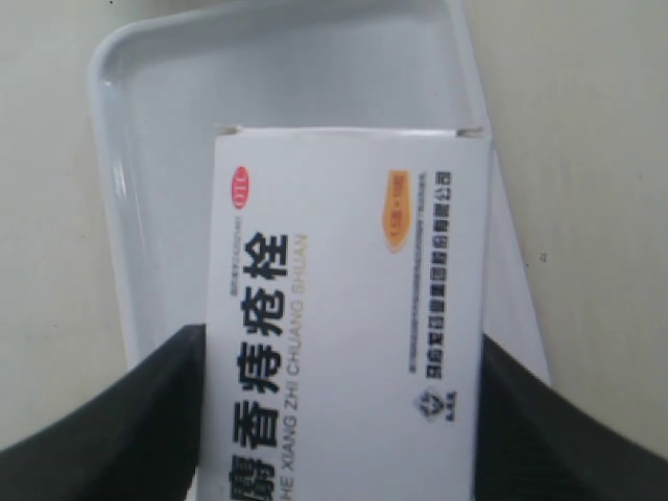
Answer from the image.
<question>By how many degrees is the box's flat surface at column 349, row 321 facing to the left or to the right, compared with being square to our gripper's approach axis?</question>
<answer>To the left by 13 degrees</answer>
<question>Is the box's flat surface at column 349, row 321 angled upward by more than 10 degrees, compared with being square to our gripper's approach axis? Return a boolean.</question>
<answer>True</answer>
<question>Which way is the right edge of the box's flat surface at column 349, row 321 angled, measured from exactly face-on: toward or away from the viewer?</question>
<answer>Toward the viewer</answer>
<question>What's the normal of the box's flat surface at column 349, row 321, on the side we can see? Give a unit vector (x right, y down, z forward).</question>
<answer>(-0.20, -0.02, -0.98)</answer>
